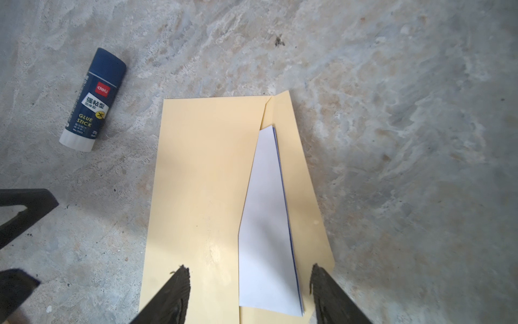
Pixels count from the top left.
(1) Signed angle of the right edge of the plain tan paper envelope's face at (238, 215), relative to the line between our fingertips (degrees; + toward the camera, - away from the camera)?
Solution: 16
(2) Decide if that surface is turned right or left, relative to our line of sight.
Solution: Left
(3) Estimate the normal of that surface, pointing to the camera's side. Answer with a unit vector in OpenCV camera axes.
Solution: x=-0.21, y=-0.15, z=-0.97
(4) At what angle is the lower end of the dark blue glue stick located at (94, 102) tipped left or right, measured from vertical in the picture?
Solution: Left by 23 degrees
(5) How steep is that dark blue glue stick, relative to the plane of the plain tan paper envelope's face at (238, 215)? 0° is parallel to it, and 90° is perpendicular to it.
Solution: 1 degree
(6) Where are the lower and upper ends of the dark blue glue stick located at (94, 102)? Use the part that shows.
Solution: (74, 149) and (114, 55)
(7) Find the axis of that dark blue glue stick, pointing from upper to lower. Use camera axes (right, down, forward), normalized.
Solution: x=-0.44, y=0.89, z=-0.05
